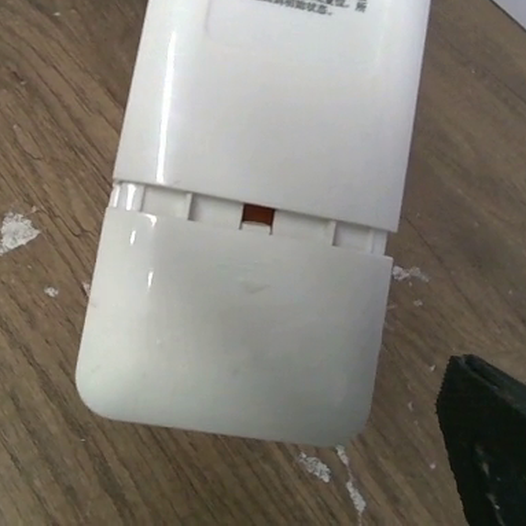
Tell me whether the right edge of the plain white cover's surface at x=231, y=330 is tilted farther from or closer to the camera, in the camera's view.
Farther.
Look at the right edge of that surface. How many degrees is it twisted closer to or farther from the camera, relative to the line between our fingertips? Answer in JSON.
{"direction": "farther", "degrees": 7}
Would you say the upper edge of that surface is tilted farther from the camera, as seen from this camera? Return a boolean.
False
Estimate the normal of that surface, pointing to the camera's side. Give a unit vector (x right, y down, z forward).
[0.20, 0.10, -0.97]
